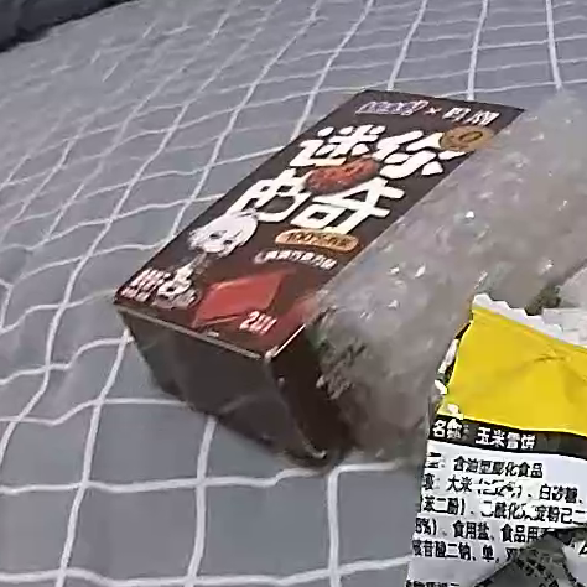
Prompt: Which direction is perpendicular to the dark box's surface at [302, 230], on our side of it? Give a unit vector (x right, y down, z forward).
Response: (-0.33, -0.77, -0.55)

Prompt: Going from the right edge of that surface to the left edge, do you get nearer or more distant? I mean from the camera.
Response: More distant.

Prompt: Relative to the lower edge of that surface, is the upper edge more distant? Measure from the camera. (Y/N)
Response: Y

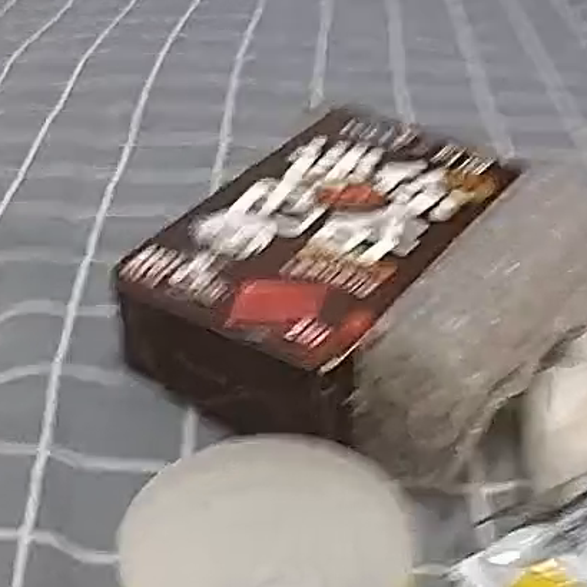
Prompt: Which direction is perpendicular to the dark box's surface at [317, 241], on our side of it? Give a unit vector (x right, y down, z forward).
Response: (-0.01, -0.79, -0.61)

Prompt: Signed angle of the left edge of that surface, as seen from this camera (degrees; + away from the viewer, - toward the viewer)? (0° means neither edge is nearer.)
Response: 0

